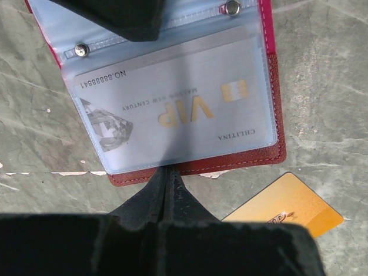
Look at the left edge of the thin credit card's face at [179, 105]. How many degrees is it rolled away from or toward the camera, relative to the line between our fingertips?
away by 5 deg
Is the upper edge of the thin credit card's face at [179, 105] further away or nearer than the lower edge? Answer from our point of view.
nearer
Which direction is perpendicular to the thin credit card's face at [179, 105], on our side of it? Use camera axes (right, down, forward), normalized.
x=-0.08, y=0.43, z=-0.90
